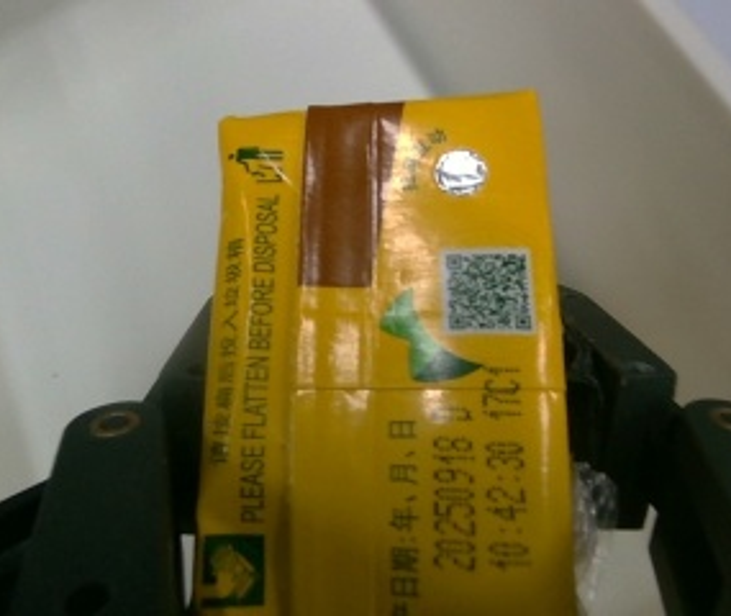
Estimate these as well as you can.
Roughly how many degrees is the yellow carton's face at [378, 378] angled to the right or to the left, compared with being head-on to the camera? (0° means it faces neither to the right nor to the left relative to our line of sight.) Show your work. Normal (right, down, forward): (-0.10, -0.24, -0.97)
Result: 5 degrees to the left
